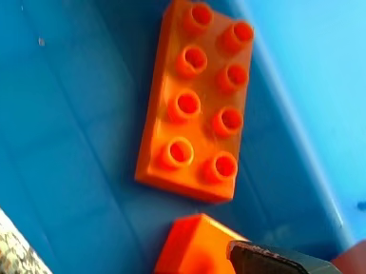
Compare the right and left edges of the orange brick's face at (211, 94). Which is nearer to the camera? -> the left edge
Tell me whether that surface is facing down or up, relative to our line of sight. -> up
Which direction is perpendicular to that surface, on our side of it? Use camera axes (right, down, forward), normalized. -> [0.46, -0.31, -0.83]
